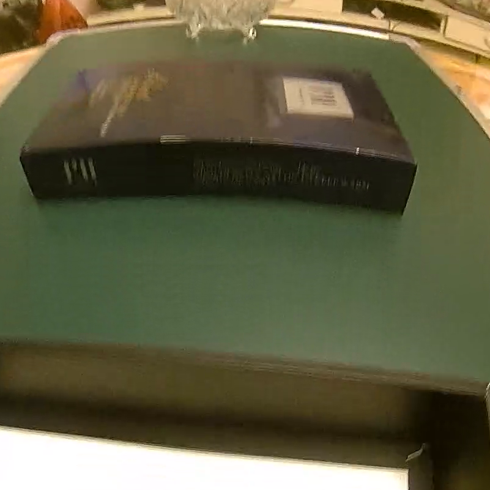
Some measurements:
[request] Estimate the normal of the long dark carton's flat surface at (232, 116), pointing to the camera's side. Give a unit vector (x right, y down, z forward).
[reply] [0.03, -0.71, -0.70]
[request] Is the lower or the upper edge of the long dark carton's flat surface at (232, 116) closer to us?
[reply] The lower edge.
